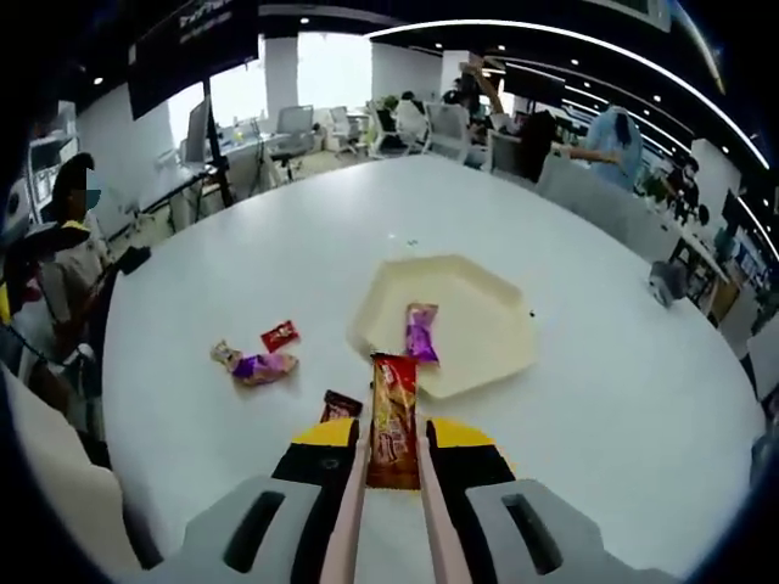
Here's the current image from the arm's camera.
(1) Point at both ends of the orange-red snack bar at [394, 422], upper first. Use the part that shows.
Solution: [394, 353] and [393, 490]
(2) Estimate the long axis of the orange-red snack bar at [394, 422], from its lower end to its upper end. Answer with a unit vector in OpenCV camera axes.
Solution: x=0.02, y=-0.57, z=0.82
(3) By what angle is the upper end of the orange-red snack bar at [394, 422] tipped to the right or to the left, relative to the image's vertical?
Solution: 1° right
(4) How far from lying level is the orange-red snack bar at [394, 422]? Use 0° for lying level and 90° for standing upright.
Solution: 8°
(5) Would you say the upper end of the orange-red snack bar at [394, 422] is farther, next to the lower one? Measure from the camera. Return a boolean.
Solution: True
